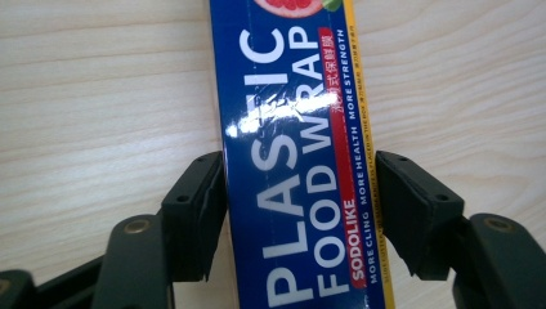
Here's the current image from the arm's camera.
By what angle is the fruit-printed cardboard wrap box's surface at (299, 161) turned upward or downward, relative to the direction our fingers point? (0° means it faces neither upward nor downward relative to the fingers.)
up by 25 degrees
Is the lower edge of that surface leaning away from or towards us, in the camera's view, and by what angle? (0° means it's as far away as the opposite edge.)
towards by 7 degrees
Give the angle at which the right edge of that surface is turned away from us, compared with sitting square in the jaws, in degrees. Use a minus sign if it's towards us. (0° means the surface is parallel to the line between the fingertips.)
9
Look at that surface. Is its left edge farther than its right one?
nope
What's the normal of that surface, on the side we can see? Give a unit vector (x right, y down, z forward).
x=0.16, y=-0.14, z=-0.98
